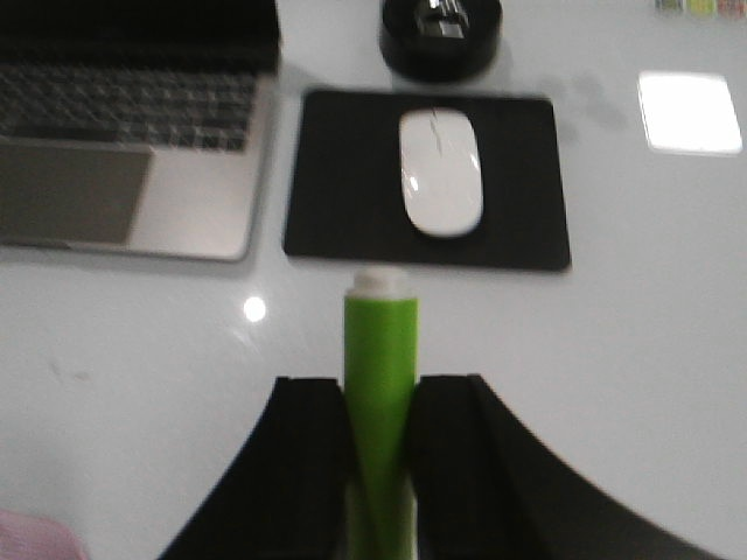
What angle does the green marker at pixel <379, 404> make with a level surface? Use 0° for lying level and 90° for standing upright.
33°
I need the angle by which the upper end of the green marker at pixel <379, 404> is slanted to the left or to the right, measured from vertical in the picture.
left by 1°
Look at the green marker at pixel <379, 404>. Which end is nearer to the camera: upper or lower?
upper
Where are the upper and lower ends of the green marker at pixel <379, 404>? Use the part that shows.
<378, 267> and <381, 559>
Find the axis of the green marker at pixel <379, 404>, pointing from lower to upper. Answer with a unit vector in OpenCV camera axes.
(-0.01, -1.00, -0.09)
